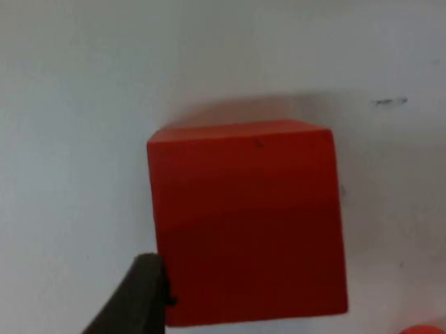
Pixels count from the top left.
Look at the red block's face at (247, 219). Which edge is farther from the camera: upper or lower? Lower.
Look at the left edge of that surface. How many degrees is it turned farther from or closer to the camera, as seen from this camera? 8° closer.
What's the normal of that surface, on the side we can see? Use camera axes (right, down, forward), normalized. x=0.08, y=0.10, z=-0.99
